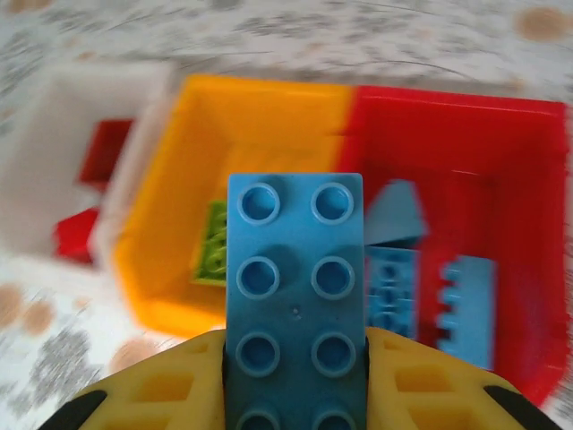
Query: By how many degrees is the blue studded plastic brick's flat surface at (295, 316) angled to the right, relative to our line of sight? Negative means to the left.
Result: -2
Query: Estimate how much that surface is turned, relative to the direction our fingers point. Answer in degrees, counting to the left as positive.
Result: 3
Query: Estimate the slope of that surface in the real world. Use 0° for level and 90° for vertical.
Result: 17°
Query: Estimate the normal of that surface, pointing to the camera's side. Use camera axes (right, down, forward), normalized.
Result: [-0.06, -0.09, -0.99]
